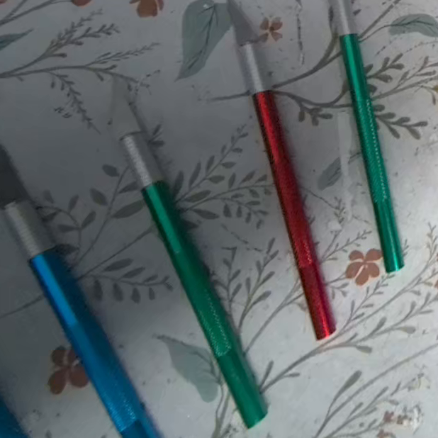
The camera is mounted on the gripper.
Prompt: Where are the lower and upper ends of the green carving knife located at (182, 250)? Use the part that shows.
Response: (258, 422) and (107, 82)

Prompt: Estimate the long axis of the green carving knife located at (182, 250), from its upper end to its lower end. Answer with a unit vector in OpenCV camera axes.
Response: (0.44, 0.90, -0.08)

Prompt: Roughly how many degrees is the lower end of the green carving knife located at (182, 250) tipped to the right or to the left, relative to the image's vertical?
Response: To the right by 24 degrees.

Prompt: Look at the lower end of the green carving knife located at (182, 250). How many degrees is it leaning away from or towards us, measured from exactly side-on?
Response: Towards us by 4 degrees.

